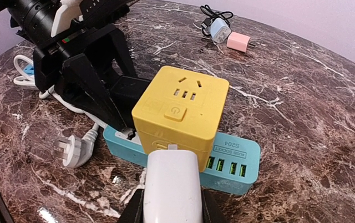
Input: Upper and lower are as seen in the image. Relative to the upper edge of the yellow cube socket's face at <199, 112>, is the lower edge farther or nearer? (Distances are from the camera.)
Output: Nearer
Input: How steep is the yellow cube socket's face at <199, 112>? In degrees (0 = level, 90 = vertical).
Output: 7 degrees
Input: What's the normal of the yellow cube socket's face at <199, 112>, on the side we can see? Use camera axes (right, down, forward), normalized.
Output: x=-0.03, y=-0.59, z=-0.81
